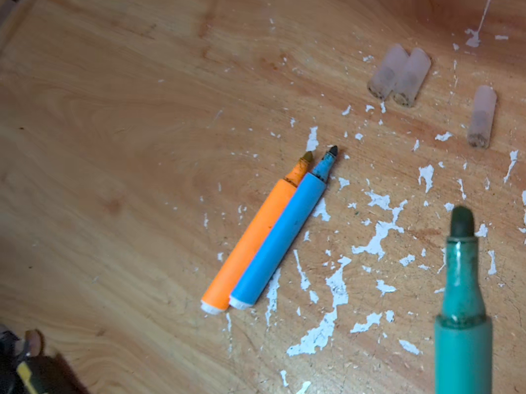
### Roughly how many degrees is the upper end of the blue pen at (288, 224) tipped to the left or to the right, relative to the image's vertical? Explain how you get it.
Ends: upper (336, 146); lower (237, 308)
Result: 31° right

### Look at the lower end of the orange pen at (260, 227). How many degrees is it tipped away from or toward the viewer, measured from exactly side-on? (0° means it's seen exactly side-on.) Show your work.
Ends: lower (205, 311); upper (310, 151)
Axis, upper to lower (right, down, forward): [-0.54, 0.84, -0.01]
Result: 3° away

